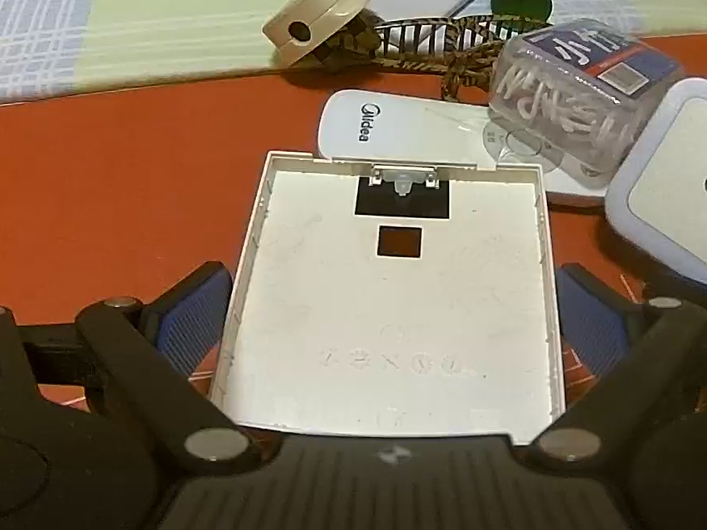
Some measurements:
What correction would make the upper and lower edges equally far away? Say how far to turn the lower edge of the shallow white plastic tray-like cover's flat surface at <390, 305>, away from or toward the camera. turn it away from the camera by 28°
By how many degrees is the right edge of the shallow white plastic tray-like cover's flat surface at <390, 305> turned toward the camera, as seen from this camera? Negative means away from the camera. 3
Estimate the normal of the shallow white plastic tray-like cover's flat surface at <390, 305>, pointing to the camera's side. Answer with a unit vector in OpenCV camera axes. (-0.09, -0.53, -0.85)
